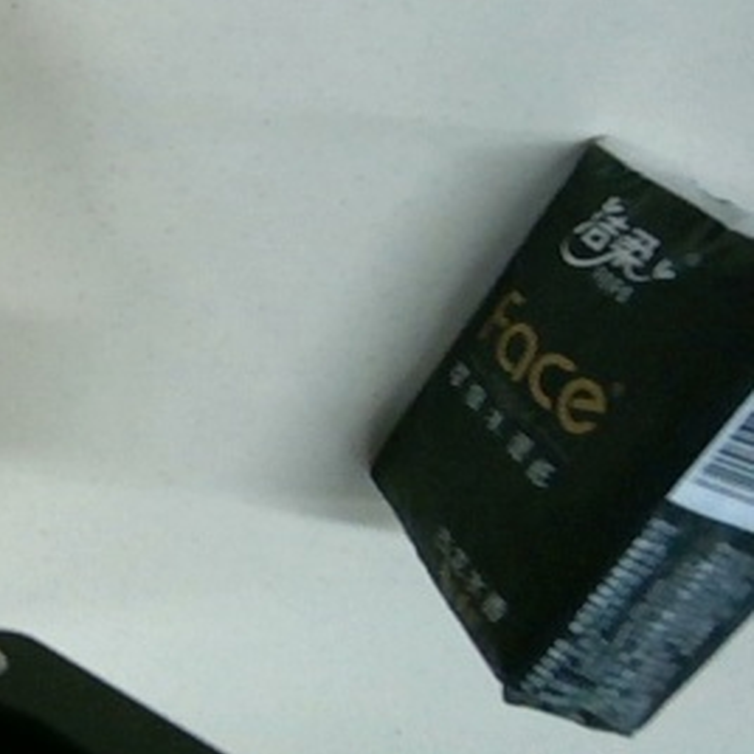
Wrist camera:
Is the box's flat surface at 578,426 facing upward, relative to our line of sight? Yes
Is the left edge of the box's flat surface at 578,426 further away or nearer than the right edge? Further away
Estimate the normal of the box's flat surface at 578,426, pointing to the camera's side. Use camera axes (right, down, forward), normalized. x=-0.76, y=-0.29, z=-0.58
